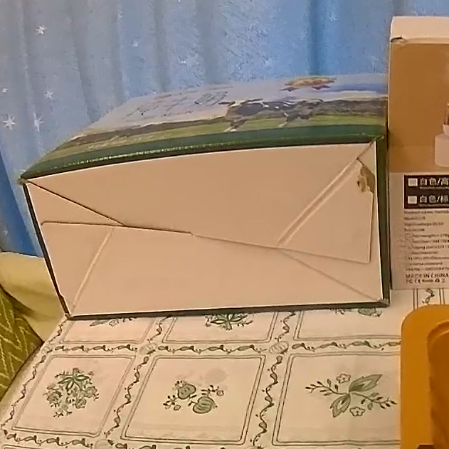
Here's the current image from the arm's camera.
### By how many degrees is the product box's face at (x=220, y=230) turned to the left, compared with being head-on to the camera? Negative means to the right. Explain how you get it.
Normal (right, down, forward): (-0.29, 0.41, -0.86)
Result: 19

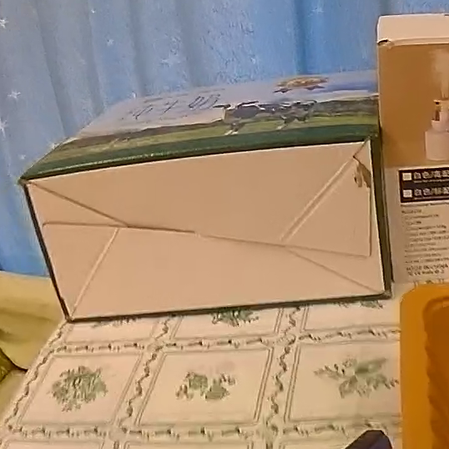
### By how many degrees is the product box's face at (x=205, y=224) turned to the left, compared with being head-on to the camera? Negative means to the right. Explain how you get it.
Normal (right, down, forward): (-0.24, 0.39, -0.89)
Result: 17

